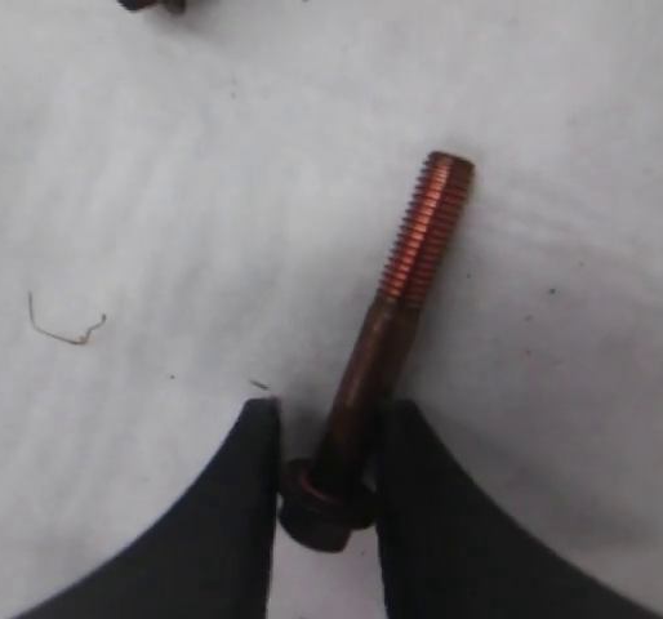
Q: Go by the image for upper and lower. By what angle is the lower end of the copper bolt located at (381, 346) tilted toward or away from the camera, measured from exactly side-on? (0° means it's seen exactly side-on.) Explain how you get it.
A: Ends: lower (307, 546); upper (453, 155)
Axis, upper to lower (right, down, forward): x=-0.34, y=0.93, z=0.14
Result: away by 11°
